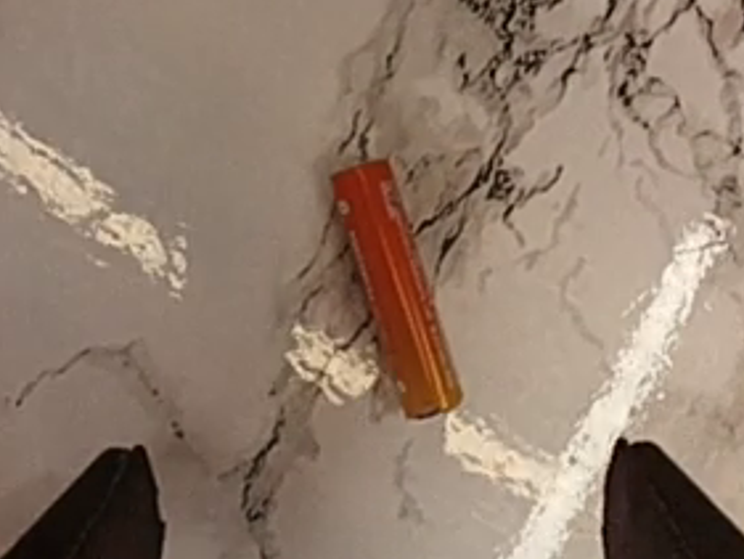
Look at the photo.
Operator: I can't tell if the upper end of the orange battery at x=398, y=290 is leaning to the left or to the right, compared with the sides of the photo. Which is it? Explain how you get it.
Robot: Ends: upper x=357, y=166; lower x=441, y=413
Result: left
